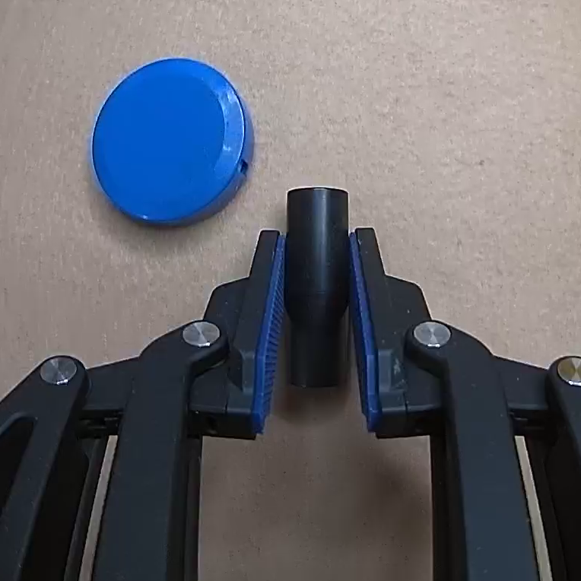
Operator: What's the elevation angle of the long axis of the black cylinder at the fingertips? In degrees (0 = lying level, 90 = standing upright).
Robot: 1°
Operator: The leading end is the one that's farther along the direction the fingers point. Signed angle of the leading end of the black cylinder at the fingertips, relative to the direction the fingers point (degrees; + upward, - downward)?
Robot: 58
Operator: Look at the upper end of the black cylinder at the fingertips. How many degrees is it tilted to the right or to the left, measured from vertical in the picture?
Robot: left by 1°
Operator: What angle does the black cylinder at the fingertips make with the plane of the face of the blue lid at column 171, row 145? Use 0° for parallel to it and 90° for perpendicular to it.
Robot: 0°
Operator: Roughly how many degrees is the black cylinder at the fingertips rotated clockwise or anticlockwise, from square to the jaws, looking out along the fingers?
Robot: anticlockwise by 1°
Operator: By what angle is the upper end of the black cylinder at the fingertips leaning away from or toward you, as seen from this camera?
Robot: toward by 3°
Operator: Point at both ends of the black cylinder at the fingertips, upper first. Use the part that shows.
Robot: column 315, row 187 and column 318, row 387
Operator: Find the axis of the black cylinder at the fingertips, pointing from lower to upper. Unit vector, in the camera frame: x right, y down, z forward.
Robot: x=-0.01, y=-1.00, z=-0.06
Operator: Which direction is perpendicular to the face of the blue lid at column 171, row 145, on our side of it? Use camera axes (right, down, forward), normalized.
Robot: x=-0.14, y=0.05, z=-0.99
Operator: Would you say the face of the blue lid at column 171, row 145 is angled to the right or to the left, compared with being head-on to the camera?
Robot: left
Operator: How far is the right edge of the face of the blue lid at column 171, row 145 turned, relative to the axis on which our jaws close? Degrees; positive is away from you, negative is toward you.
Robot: -5
